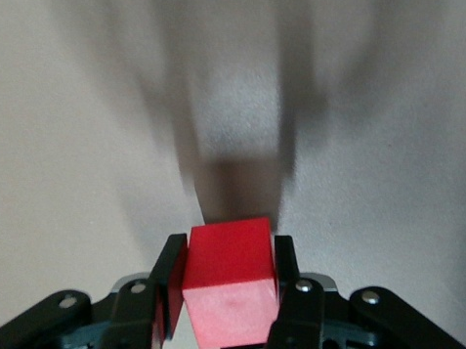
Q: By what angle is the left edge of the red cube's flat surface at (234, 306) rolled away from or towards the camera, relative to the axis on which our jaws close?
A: Towards the camera by 1 deg
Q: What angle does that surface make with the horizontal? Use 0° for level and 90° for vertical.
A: 8 deg
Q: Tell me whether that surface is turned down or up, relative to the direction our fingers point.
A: Down
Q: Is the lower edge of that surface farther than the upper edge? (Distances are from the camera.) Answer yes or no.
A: Yes
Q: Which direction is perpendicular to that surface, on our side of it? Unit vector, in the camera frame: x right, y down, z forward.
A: (-0.02, 0.50, -0.87)
